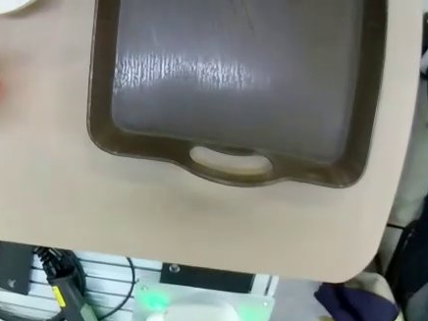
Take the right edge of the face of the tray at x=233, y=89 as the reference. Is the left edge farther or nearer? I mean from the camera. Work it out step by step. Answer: Normal (right, down, forward): (0.10, 0.22, -0.97)
Result: nearer
